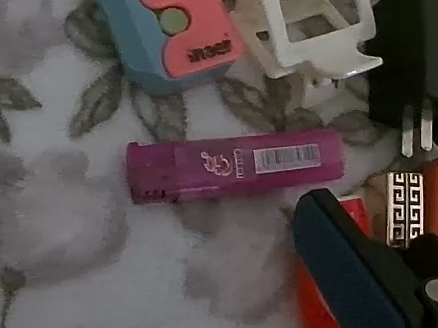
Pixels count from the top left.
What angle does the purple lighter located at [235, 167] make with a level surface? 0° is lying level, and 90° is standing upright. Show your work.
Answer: Ends: right [344, 154]; left [125, 176]
Axis, left to right (right, down, forward): x=0.94, y=-0.08, z=0.34
Up: x=0.32, y=-0.19, z=-0.93
Result: 0 degrees
